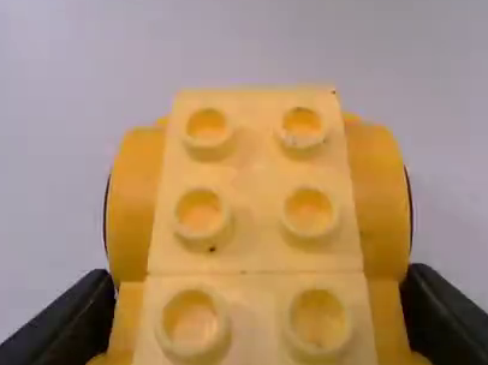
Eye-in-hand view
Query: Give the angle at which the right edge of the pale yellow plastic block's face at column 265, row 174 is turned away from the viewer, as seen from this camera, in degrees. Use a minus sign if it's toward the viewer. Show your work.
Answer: Normal (right, down, forward): x=-0.05, y=-0.38, z=-0.92
Result: 0
